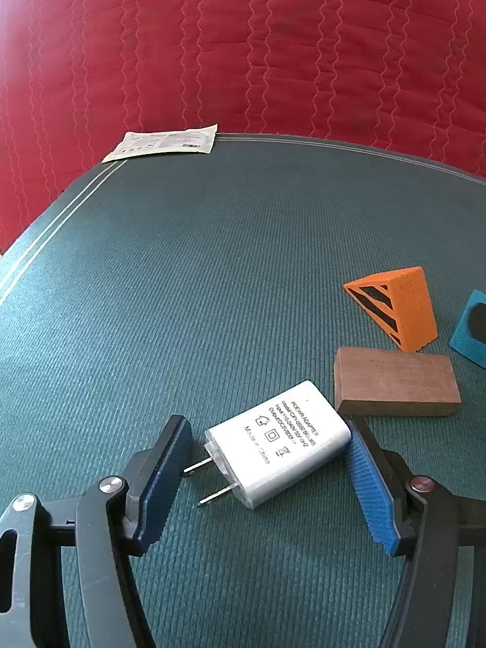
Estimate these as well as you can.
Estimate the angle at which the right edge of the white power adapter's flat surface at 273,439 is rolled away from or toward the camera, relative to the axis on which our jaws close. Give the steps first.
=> Normal (right, down, forward): (0.01, -0.67, -0.74)
Line between the fingertips: (1.00, 0.01, -0.07)
Result: 3 degrees away.
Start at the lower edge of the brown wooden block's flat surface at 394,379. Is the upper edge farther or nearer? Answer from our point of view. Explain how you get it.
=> Normal (right, down, forward): (0.00, -0.65, -0.76)
Result: Farther.
